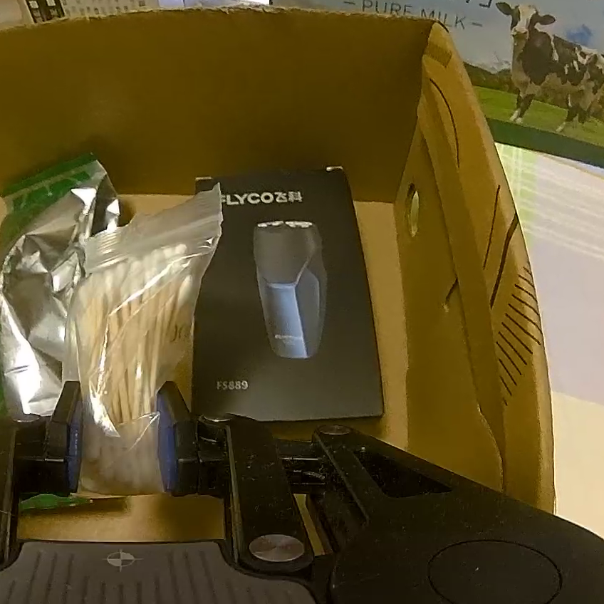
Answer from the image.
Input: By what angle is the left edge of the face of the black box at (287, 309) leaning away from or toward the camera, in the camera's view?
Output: 2° toward
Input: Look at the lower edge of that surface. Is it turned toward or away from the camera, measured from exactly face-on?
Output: toward
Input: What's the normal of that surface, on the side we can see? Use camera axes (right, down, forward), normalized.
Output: [0.06, -0.46, -0.88]
